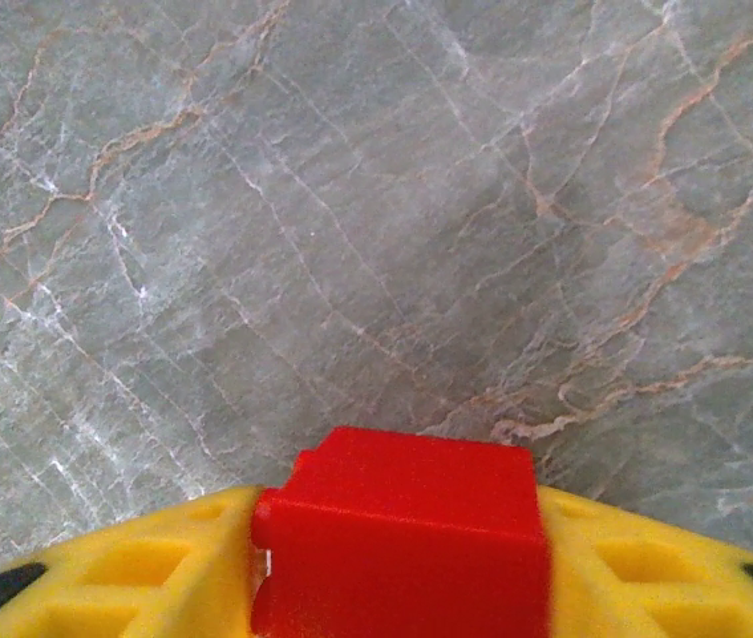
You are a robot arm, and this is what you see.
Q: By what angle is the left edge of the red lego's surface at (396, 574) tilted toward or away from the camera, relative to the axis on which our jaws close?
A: away from the camera by 8°
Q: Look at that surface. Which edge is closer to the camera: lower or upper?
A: the upper edge
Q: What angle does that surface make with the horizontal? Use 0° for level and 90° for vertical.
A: 3°
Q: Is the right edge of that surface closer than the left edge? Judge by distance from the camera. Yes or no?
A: yes
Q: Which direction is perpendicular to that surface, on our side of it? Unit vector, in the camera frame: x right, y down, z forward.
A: [-0.17, 0.13, -0.98]
